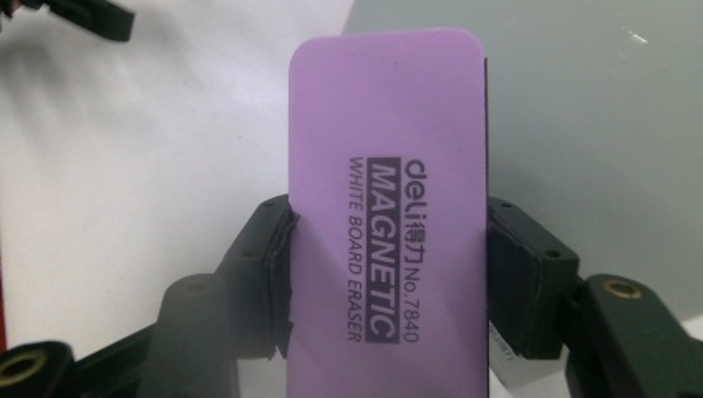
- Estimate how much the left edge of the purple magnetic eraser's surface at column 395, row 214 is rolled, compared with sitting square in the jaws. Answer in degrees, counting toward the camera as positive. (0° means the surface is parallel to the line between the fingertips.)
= -8
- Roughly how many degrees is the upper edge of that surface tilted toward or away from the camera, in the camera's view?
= 0°
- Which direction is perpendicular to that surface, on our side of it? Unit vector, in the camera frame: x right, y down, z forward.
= (-0.12, -0.05, -0.99)
